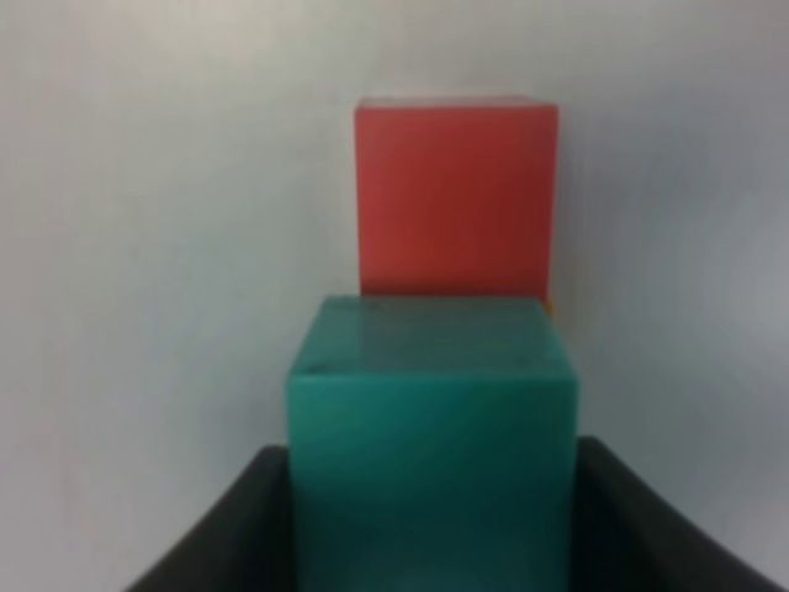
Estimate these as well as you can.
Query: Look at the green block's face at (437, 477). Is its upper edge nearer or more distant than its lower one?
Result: Nearer.
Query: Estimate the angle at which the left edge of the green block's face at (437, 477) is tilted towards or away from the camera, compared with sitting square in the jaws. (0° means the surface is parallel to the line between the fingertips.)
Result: 1° away from the camera.
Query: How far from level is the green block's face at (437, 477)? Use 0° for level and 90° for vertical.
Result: 8°.
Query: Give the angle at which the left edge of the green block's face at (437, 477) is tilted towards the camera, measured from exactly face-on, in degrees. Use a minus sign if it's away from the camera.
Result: 4
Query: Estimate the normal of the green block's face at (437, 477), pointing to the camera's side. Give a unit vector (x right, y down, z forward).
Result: [0.01, 0.17, -0.99]
